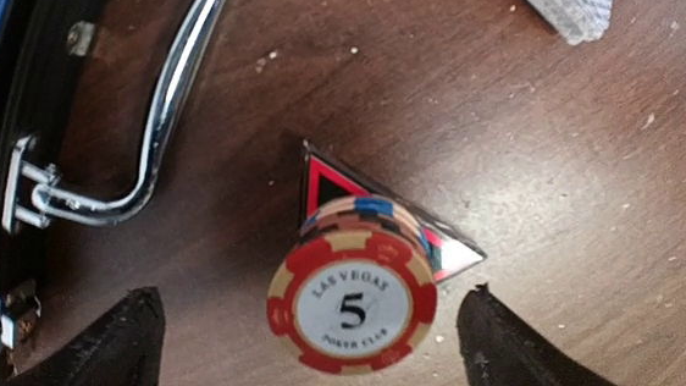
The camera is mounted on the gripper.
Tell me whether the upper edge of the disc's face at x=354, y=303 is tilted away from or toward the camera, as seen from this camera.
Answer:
toward the camera
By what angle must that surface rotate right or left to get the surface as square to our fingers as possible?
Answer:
turn it right by 1°
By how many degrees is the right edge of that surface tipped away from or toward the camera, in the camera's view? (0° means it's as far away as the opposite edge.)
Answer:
away from the camera by 4°
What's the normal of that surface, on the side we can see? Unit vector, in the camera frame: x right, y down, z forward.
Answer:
[0.04, 0.25, -0.97]
